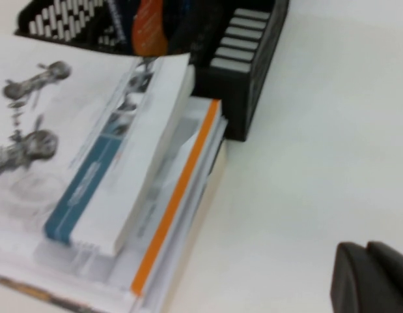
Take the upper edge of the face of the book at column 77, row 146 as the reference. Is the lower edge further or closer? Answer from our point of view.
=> closer
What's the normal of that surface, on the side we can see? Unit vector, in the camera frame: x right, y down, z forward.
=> x=-0.04, y=-0.61, z=-0.79
